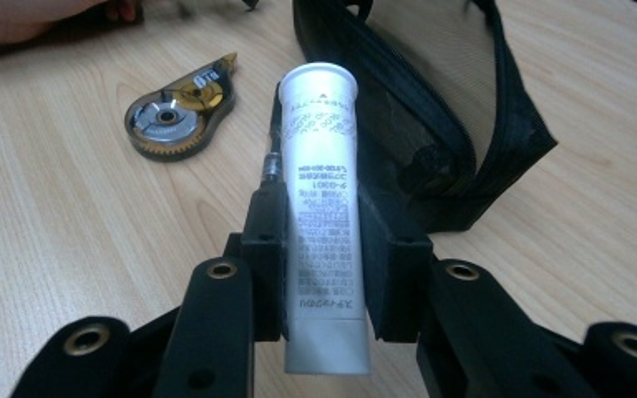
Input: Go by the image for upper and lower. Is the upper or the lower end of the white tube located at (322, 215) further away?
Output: Upper
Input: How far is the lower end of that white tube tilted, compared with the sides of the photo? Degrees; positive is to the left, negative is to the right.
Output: -1
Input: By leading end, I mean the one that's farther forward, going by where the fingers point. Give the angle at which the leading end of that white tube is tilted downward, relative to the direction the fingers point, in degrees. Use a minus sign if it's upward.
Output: -51
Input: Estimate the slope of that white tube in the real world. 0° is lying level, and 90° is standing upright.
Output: 15°
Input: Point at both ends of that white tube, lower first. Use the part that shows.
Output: (324, 374) and (320, 63)
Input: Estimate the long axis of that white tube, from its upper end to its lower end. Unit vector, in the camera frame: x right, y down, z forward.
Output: [0.01, 0.93, -0.36]
